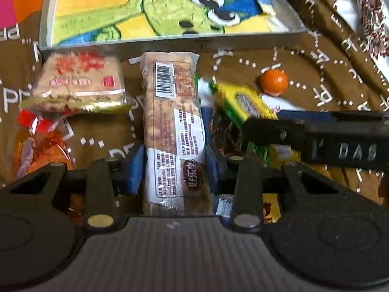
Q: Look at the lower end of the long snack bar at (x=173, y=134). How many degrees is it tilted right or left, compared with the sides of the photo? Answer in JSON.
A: {"direction": "right", "degrees": 3}
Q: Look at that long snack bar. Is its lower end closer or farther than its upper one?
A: closer
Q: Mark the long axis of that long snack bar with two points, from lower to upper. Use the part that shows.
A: (x=177, y=217) and (x=169, y=51)
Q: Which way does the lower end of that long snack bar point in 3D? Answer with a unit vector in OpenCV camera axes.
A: [0.09, 0.91, -0.41]
